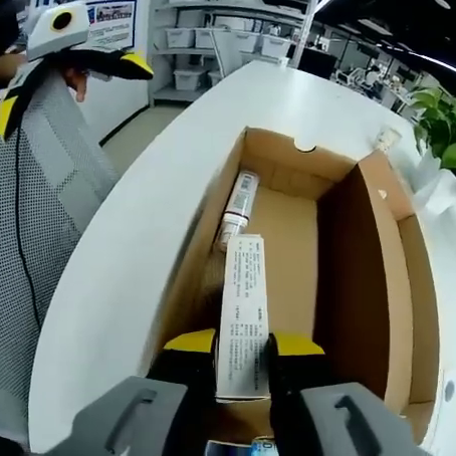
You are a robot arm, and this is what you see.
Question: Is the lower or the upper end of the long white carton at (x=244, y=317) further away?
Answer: The upper end

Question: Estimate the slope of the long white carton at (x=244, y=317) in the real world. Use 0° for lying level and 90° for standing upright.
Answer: 11°

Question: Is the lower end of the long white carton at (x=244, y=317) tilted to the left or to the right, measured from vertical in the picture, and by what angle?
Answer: 2° to the left

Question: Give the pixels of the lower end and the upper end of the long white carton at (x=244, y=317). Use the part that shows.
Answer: (x=241, y=399) and (x=247, y=235)

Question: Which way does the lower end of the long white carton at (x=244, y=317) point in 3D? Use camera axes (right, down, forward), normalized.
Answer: (-0.09, 0.68, -0.73)

